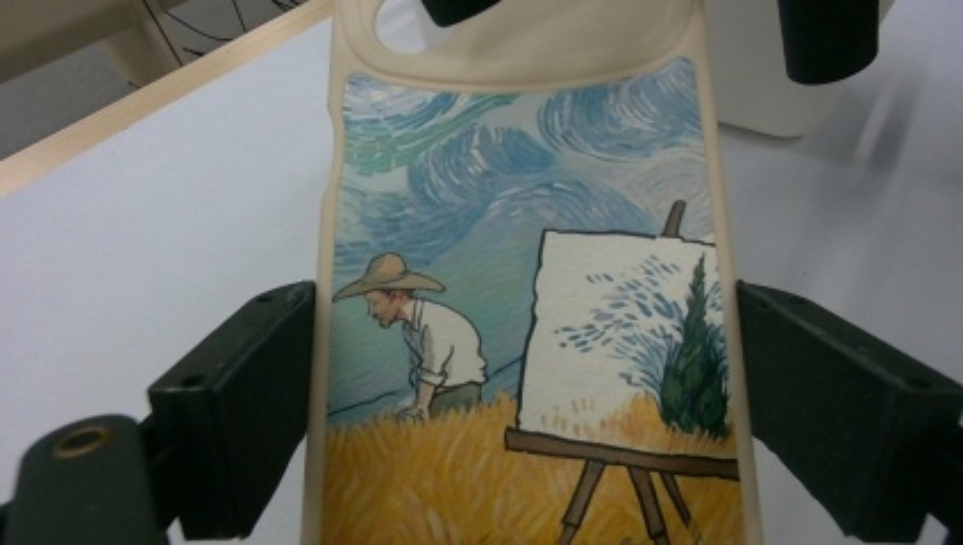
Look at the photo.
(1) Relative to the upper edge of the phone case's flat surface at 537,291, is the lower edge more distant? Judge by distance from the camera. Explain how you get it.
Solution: Normal (right, down, forward): x=-0.02, y=-0.21, z=-0.98
Result: No
